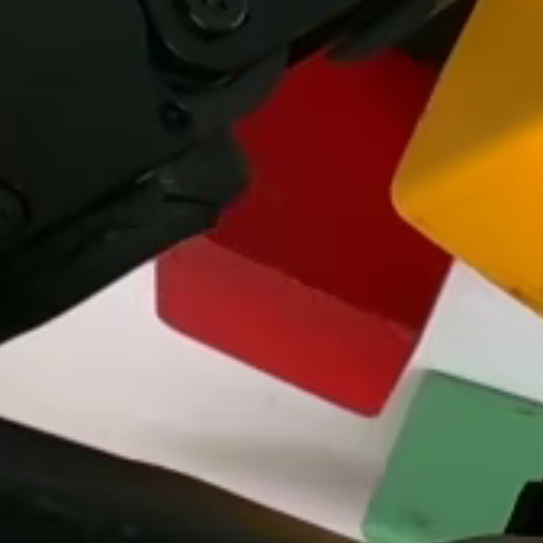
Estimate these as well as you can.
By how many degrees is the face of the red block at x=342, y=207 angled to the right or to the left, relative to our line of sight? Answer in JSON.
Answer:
{"direction": "right", "degrees": 11}
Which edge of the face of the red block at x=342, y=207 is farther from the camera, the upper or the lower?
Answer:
The upper edge
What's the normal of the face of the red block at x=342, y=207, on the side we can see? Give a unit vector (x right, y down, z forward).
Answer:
x=0.13, y=-0.34, z=-0.93
